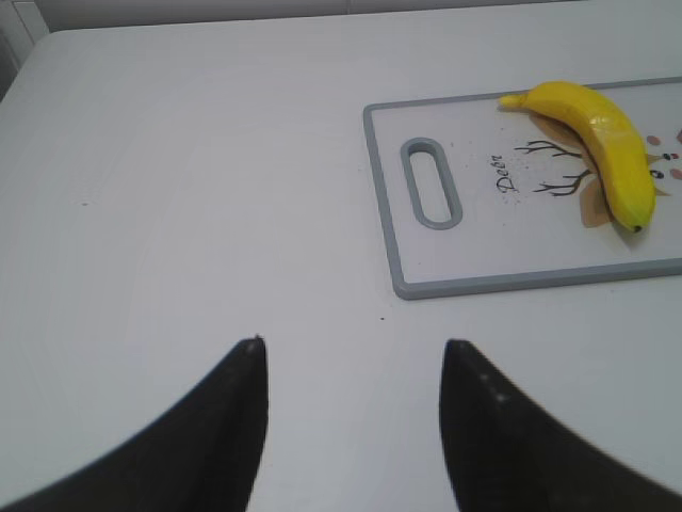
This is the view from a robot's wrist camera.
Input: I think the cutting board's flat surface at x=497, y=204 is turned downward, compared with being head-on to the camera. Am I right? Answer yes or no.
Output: no
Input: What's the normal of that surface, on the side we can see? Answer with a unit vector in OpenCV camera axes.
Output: [-0.05, -0.59, -0.80]
